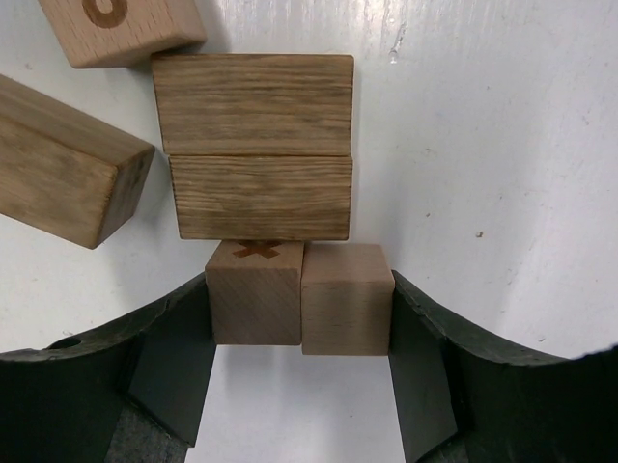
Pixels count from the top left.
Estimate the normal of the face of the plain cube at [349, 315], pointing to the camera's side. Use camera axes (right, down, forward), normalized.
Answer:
[-0.03, 0.38, -0.93]
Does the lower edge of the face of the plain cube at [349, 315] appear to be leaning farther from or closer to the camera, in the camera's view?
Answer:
Farther.
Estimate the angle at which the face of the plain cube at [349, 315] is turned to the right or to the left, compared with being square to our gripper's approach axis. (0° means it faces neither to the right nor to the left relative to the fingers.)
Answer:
0 deg.
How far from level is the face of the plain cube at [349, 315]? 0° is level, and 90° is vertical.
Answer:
3 deg.
